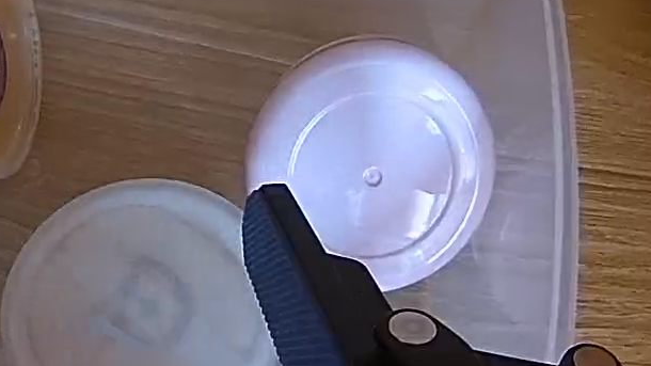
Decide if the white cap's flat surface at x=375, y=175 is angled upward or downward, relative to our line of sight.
Down
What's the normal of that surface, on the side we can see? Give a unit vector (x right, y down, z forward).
x=-0.02, y=0.34, z=-0.94
